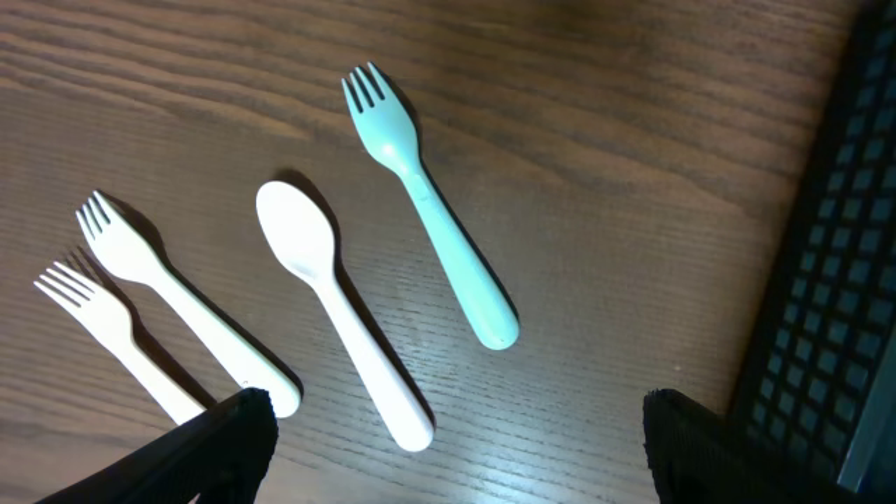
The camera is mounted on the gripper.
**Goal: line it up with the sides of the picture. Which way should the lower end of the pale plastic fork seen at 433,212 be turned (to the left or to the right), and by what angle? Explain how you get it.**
Ends: lower 507,347; upper 354,69
Result: Turn it 29 degrees to the left

